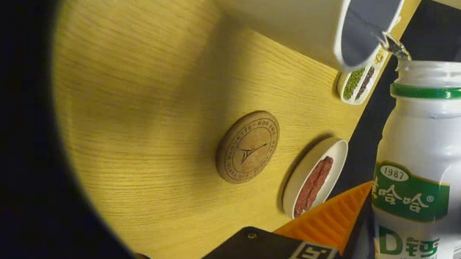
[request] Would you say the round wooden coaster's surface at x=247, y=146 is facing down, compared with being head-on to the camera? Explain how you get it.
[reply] Normal (right, down, forward): [0.62, 0.45, -0.64]
Result: Yes.
